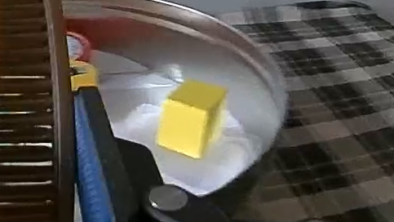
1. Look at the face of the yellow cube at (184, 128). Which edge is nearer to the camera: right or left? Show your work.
Normal (right, down, forward): (-0.35, 0.42, -0.84)
Result: right
